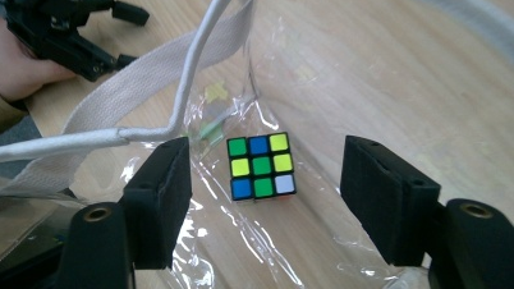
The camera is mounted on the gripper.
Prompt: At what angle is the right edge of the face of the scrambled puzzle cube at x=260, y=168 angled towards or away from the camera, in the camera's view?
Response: 4° away

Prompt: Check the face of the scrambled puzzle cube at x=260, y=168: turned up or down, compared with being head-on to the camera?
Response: Up

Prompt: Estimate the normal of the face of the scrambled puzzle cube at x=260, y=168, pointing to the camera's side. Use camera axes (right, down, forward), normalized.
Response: (0.05, -0.29, -0.95)

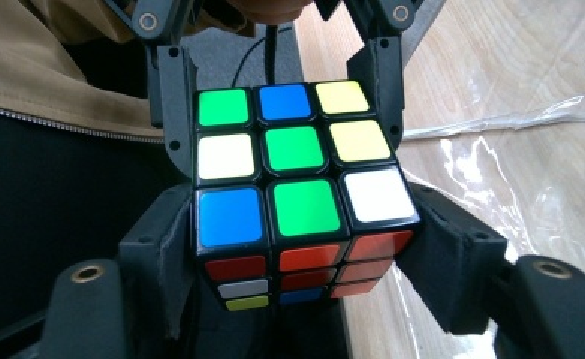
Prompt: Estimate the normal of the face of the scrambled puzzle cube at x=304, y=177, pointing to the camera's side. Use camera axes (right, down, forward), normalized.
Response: (0.05, -0.47, -0.88)

